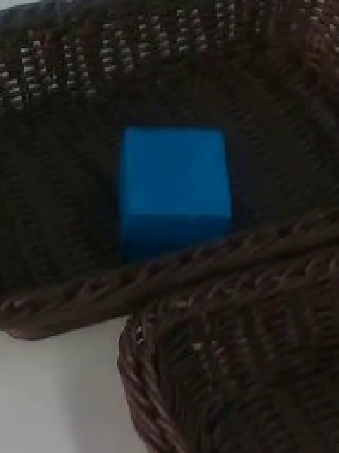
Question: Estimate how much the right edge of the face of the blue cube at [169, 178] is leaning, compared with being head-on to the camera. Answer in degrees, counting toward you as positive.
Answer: -6

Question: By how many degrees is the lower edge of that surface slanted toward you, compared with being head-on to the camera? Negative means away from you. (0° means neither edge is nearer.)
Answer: 34

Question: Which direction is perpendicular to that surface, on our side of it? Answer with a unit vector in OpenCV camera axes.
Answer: [0.09, -0.52, -0.85]

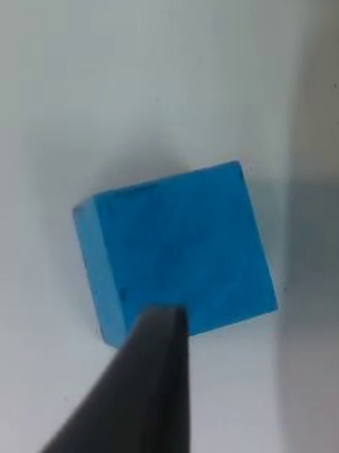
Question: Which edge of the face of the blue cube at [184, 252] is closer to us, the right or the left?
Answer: The left edge.

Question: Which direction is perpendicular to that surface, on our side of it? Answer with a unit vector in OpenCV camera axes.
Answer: [0.24, -0.08, -0.97]

